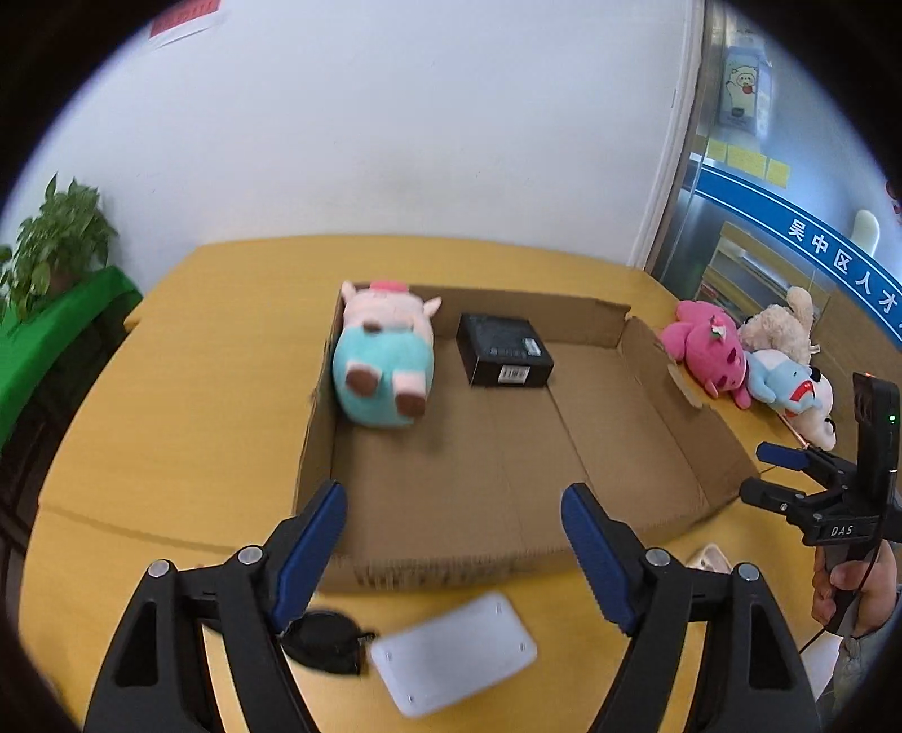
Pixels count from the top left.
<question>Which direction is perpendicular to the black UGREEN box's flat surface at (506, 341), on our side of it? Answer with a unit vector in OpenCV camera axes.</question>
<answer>[0.18, -0.77, -0.62]</answer>
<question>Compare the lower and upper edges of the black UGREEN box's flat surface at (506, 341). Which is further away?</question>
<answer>upper</answer>
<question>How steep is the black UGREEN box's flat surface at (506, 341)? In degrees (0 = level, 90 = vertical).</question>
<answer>2 deg</answer>
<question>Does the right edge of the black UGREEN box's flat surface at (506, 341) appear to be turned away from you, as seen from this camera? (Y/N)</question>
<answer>Y</answer>
